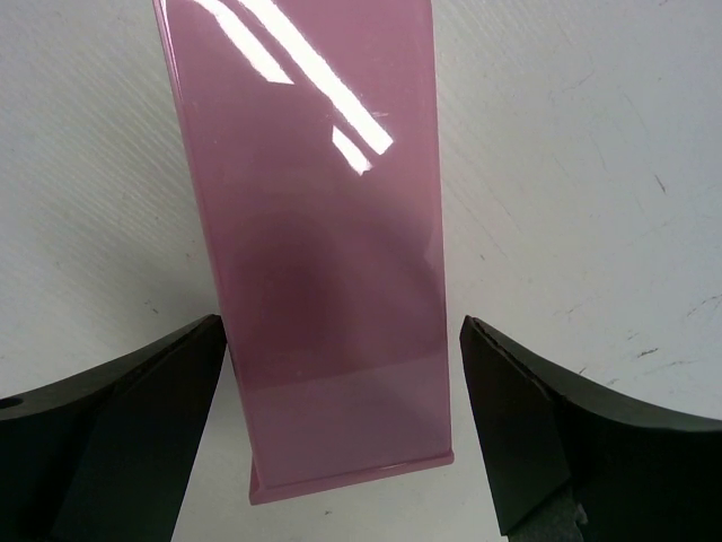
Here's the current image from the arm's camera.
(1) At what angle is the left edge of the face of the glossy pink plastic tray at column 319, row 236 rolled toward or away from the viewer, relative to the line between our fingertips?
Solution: toward by 11 degrees
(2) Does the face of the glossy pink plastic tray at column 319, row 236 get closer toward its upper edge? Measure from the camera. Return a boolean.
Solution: true
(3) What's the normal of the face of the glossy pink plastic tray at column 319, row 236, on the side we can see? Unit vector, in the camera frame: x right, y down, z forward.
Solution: (0.18, 0.29, -0.94)
